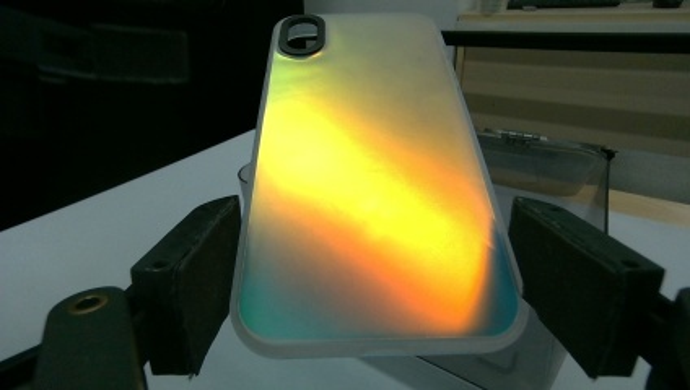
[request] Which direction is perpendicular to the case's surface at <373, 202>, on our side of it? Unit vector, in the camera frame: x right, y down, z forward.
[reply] x=0.01, y=-0.54, z=-0.84
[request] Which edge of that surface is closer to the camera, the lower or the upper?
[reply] lower
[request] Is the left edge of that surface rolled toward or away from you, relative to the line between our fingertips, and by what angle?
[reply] 0°
